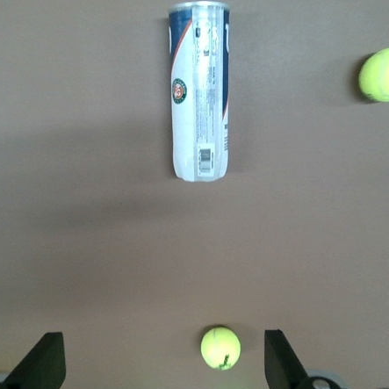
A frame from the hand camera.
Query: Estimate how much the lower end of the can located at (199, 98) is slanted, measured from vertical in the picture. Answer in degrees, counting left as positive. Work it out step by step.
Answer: Ends: lower (201, 181); upper (198, 1)
Result: -1
